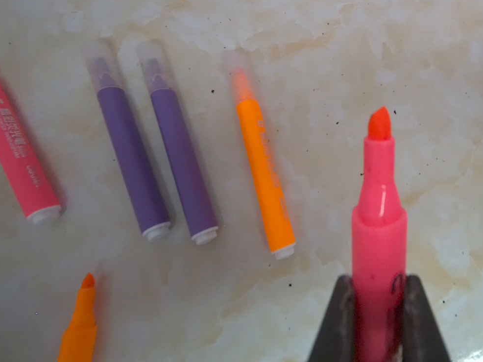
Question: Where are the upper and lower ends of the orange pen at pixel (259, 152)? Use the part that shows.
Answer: (233, 50) and (285, 257)

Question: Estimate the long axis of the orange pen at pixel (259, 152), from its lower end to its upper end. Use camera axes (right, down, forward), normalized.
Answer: [-0.25, -0.94, 0.21]

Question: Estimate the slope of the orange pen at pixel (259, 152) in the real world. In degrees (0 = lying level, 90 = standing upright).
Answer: 2°

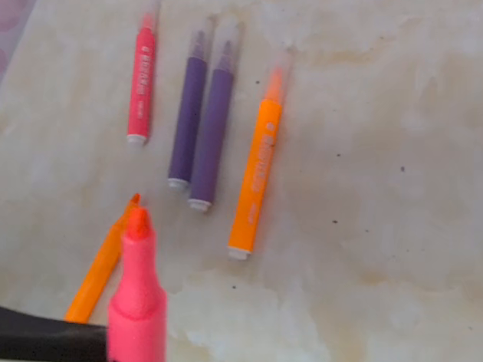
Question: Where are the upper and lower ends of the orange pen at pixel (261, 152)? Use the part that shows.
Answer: (285, 49) and (237, 259)

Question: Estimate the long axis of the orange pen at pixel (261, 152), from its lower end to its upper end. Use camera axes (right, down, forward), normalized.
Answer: [0.23, -0.95, 0.22]

